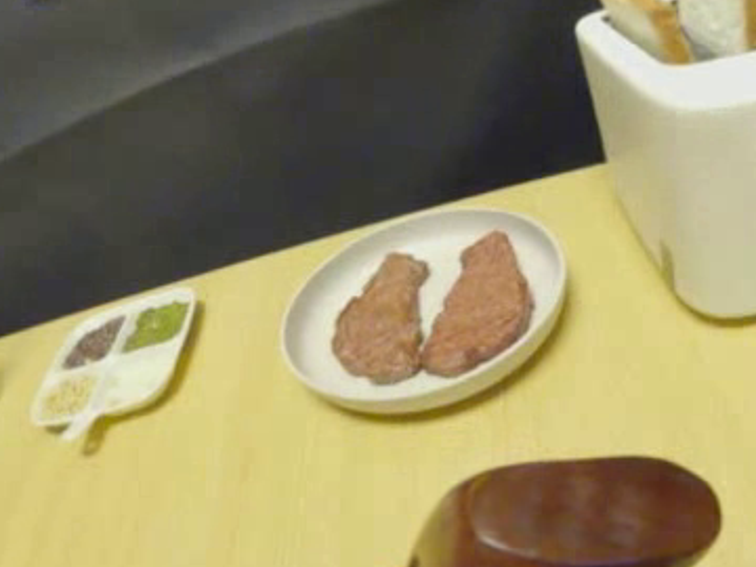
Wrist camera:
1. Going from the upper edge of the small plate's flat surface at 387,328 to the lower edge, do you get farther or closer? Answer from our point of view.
Closer.
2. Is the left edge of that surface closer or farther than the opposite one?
Farther.
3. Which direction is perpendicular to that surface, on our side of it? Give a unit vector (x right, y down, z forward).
x=-0.39, y=-0.74, z=-0.55
